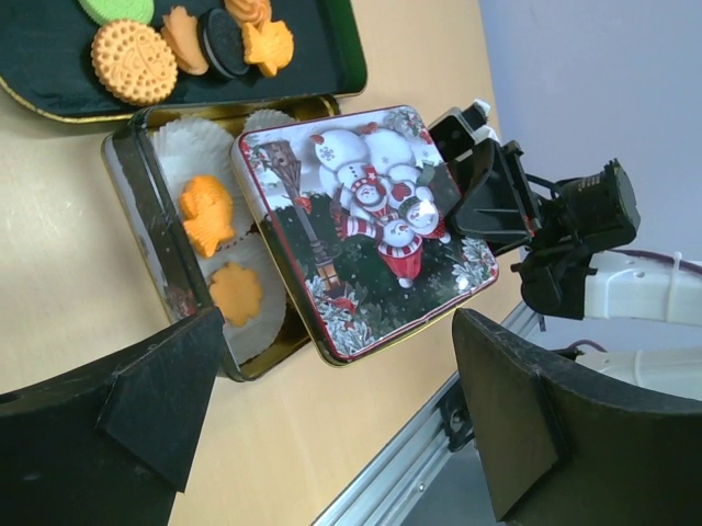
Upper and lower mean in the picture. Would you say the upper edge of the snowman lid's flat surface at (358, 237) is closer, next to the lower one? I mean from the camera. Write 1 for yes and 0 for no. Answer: 0
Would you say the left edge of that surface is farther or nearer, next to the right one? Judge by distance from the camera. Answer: nearer
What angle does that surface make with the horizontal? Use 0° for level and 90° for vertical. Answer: 26 degrees
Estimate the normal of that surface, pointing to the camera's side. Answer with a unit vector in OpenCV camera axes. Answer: x=0.42, y=-0.27, z=-0.86
